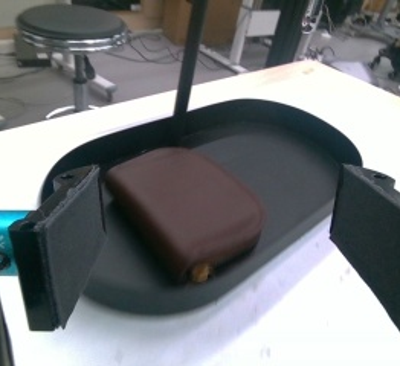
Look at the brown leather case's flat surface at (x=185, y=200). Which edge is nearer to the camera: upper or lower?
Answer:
The lower edge
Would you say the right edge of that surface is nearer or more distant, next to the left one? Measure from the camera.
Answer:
More distant
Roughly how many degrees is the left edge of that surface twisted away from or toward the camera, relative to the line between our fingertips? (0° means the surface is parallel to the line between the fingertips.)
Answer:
Toward the camera by 7°
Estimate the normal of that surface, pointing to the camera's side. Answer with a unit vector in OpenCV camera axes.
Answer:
x=0.15, y=-0.76, z=-0.64
